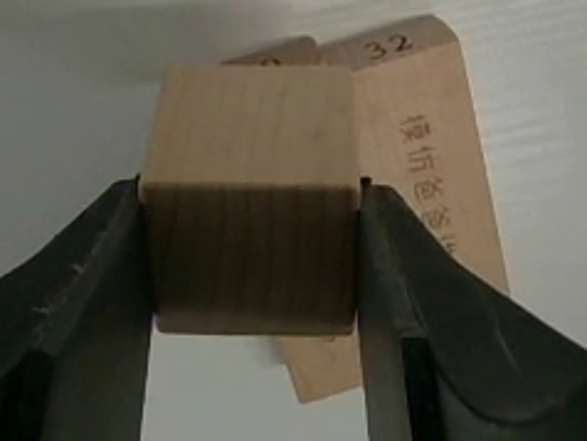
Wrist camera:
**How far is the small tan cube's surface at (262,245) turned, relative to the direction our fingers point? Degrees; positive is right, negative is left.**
-2

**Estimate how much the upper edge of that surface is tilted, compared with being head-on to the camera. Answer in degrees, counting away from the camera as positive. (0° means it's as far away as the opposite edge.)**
-32

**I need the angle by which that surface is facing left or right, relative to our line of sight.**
4° left

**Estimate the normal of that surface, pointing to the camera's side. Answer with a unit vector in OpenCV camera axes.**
x=-0.04, y=0.51, z=-0.86

